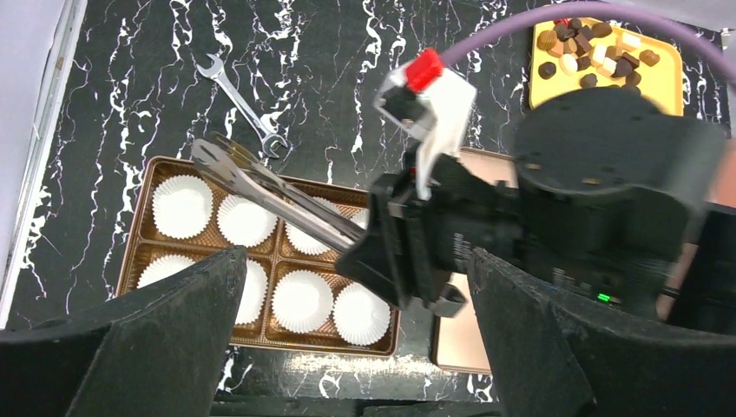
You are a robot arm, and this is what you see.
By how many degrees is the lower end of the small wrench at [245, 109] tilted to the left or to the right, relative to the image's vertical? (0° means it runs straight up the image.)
38 degrees right
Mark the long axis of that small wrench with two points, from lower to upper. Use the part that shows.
[281, 155] and [204, 57]
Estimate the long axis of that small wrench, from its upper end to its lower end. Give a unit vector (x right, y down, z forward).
x=0.62, y=0.78, z=0.02
